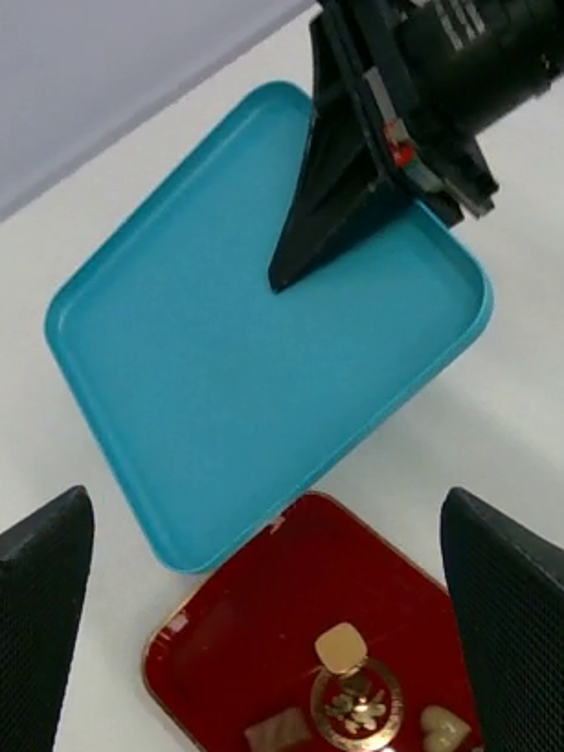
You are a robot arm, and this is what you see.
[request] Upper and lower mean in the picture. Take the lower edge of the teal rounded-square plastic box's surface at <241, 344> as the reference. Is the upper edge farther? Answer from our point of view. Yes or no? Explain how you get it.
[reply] Normal (right, down, forward): (-0.48, -0.29, -0.83)
Result: Yes
